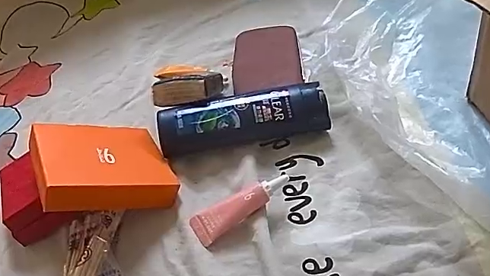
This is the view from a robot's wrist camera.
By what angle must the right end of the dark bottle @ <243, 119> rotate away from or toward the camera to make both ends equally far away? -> turn it 4° toward the camera
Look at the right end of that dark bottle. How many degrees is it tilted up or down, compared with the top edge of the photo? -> 11° up
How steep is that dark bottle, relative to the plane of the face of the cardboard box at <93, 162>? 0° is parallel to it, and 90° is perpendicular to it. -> 30°
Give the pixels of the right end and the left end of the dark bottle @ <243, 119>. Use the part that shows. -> <327, 103> and <158, 137>
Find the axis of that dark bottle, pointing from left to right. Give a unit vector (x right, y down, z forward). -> x=0.98, y=-0.19, z=0.06
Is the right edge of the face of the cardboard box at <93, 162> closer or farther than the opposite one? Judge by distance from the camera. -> farther
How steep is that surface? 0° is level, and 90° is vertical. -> 36°
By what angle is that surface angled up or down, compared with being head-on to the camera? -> 54° up
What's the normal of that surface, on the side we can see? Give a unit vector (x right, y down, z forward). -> x=0.38, y=-0.81, z=-0.45
